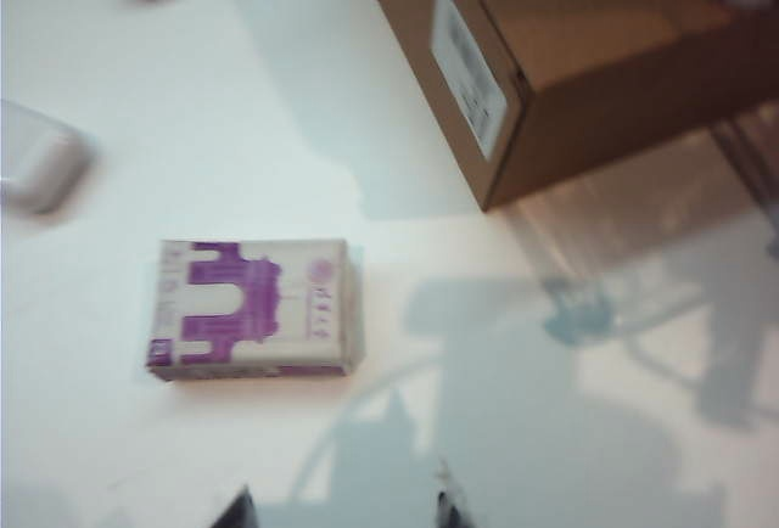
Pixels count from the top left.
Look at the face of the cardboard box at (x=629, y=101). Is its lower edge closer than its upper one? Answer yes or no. No
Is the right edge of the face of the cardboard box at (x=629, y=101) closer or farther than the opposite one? Farther
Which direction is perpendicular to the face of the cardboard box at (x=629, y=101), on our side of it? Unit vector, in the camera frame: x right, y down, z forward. (0.38, 0.86, -0.34)
